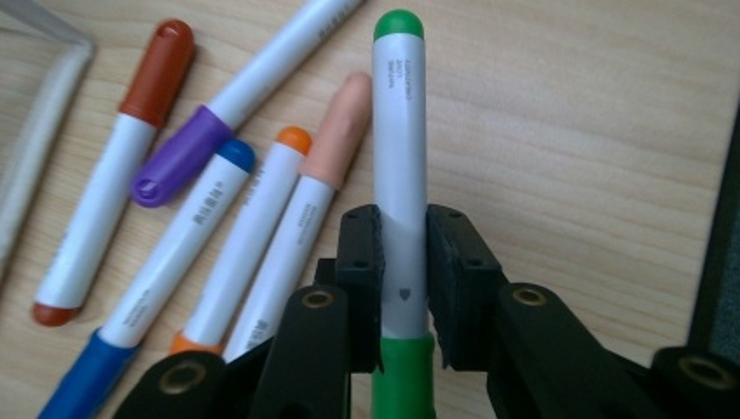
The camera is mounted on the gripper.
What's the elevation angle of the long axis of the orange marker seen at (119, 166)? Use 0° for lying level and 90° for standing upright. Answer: 1 degree.
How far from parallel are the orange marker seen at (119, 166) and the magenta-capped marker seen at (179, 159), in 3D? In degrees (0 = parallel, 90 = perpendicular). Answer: 24 degrees.
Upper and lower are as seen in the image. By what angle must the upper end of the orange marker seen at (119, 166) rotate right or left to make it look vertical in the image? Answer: Turn it 24 degrees left.
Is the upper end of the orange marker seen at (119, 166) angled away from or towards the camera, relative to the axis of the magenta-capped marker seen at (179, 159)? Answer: Away.
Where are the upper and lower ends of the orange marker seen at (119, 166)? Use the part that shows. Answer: (183, 22) and (48, 324)
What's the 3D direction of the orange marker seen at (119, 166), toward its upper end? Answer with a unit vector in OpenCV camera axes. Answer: x=0.34, y=-0.93, z=0.11
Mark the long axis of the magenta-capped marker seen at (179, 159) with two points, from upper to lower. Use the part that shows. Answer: (218, 118) and (138, 203)
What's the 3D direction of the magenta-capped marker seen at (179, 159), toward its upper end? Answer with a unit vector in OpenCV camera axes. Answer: x=0.68, y=-0.73, z=0.02
